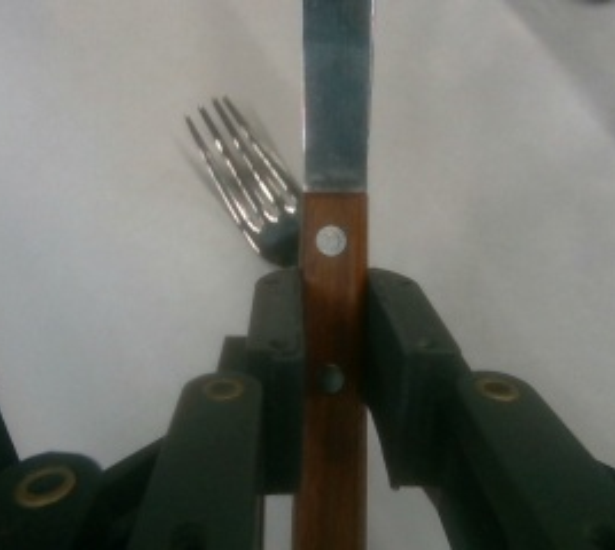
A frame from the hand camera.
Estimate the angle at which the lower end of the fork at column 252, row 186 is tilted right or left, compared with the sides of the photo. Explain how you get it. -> Ends: lower column 289, row 267; upper column 213, row 100
Result: Right by 24 degrees.
